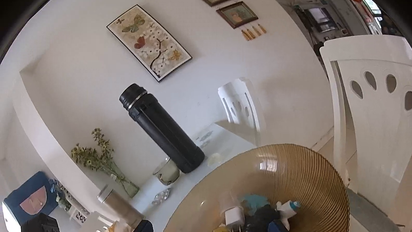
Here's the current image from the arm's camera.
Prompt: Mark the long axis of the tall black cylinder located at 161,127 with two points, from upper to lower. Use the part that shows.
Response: 126,88 and 196,167

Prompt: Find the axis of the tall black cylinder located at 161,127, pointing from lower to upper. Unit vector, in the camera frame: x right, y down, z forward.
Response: x=-0.61, y=-0.78, z=-0.09

